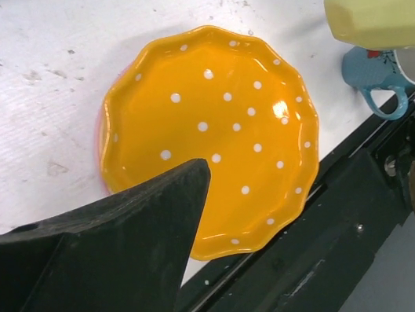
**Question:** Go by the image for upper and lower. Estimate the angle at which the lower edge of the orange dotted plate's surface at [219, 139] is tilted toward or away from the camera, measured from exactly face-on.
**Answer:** Toward by 3 degrees

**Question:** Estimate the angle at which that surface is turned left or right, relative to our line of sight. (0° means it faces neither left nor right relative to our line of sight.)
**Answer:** Right by 24 degrees

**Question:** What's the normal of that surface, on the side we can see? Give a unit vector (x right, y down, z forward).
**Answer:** (0.37, -0.01, -0.93)

